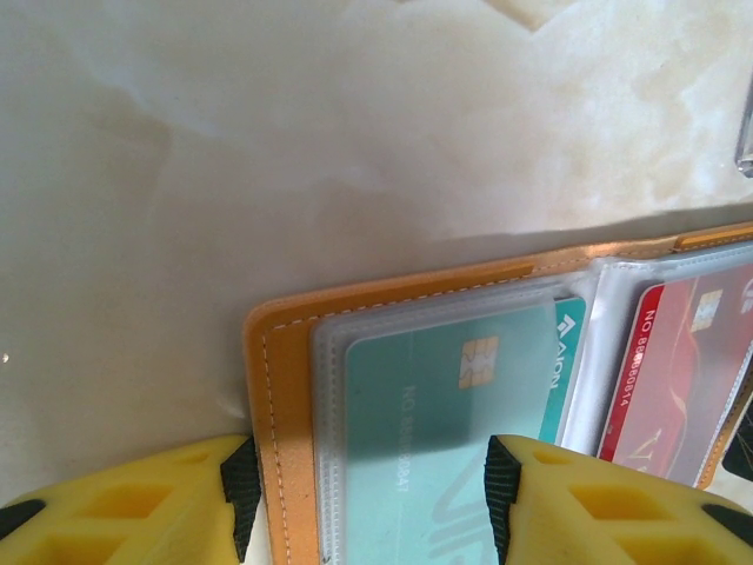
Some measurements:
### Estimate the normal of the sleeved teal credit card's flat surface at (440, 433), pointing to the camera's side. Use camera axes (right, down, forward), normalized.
(0.34, 0.38, -0.86)

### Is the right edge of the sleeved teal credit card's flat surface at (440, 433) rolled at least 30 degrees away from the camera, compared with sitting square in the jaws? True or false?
False.

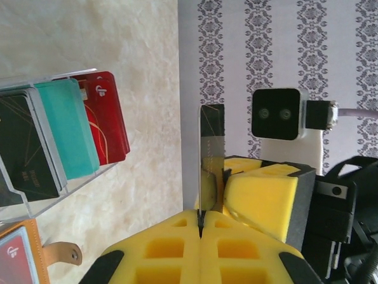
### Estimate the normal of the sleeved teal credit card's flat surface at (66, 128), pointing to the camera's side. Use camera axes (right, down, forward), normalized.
(0.43, 0.26, -0.86)

